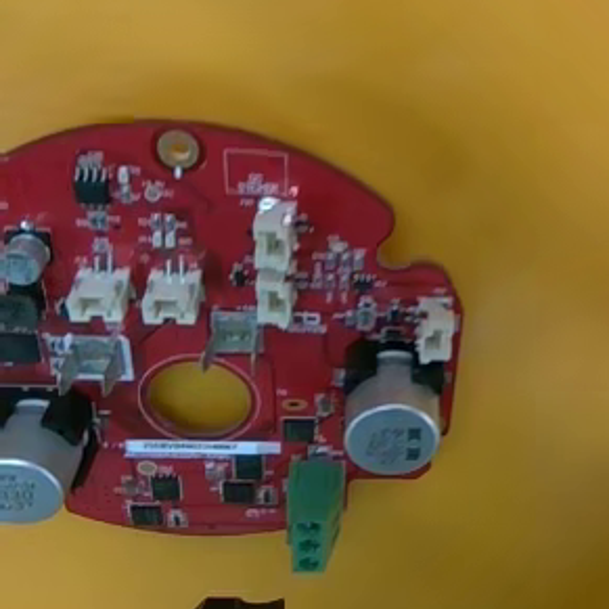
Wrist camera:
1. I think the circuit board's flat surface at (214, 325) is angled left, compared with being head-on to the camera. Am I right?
yes
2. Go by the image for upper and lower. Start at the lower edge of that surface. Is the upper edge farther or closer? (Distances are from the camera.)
closer
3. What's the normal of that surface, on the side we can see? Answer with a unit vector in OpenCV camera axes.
x=-0.07, y=0.58, z=-0.81
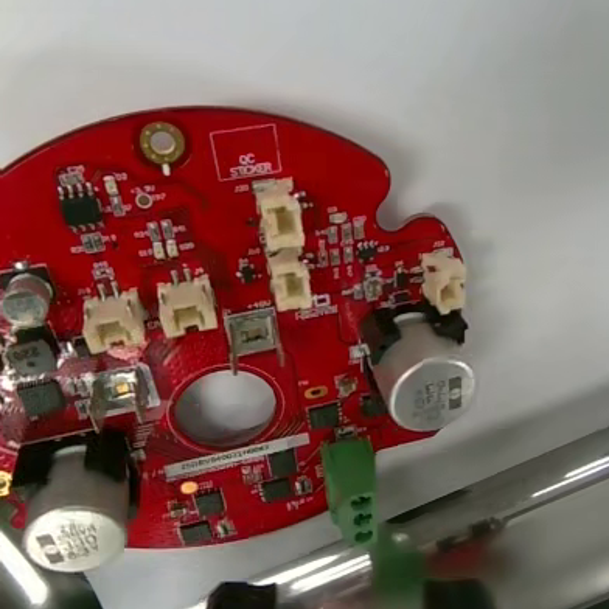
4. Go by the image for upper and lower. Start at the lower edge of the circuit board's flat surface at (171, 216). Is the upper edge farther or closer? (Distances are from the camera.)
closer
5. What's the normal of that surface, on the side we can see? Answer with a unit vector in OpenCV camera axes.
x=0.13, y=0.52, z=-0.84
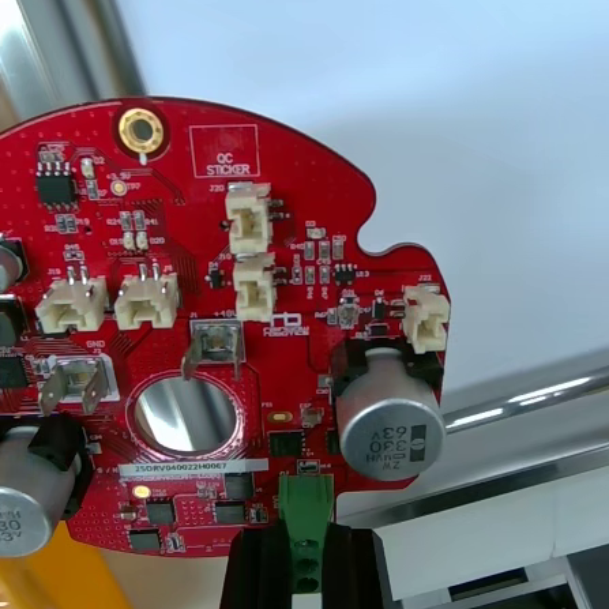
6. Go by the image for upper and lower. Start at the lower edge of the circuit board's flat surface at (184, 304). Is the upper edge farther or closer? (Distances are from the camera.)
closer
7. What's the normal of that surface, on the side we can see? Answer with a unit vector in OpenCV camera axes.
x=0.06, y=0.44, z=-0.90
